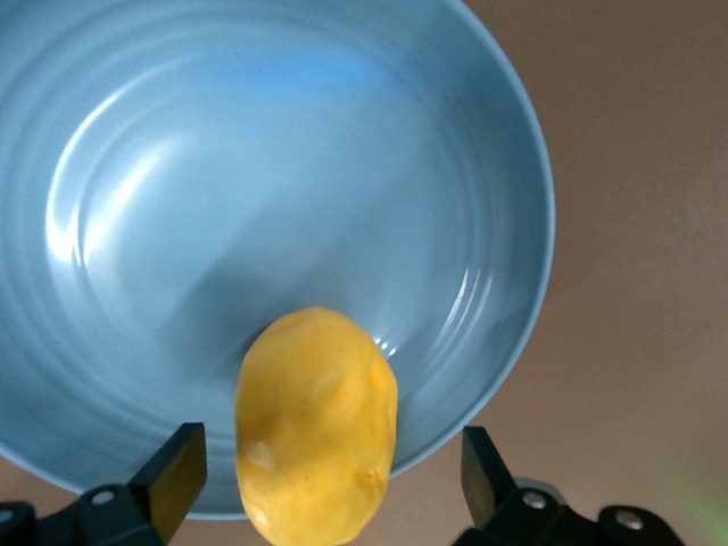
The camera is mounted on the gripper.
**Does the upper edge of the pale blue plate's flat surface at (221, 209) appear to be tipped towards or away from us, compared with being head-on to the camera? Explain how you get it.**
Normal (right, down, forward): [0.19, 0.40, -0.90]
Result: towards us

